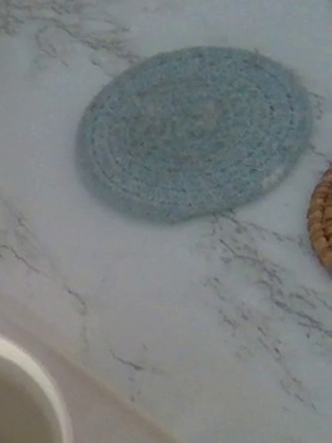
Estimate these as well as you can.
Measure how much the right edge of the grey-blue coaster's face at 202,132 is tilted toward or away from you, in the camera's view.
away by 6 deg

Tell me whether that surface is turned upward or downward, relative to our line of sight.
up

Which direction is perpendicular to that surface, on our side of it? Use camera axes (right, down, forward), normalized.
(0.07, -0.56, -0.83)

